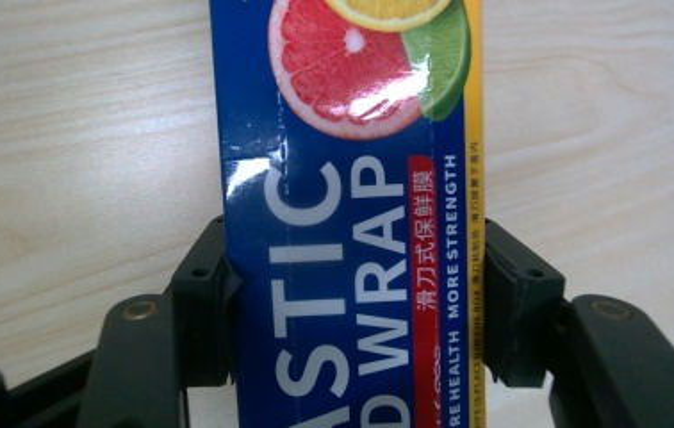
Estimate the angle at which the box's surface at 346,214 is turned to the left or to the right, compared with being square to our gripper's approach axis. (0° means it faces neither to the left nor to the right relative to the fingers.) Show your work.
Normal (right, down, forward): (0.05, 0.07, -1.00)
Fingers: (-0.06, -0.30, 0.95)
Result: 1° to the left

